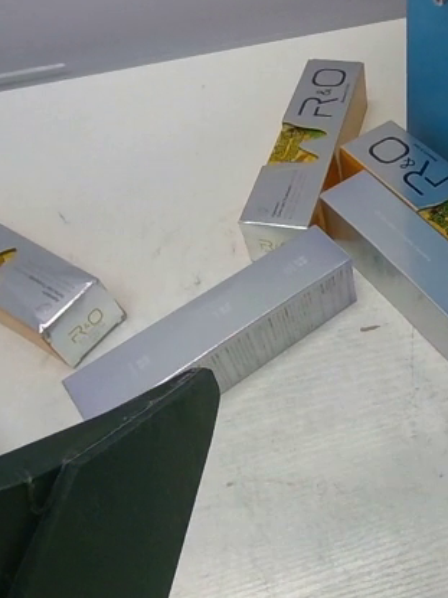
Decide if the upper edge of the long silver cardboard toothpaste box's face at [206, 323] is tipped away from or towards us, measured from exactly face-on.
away from us
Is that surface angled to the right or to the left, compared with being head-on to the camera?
to the left
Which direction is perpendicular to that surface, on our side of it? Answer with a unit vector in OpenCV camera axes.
x=-0.25, y=-0.58, z=-0.78
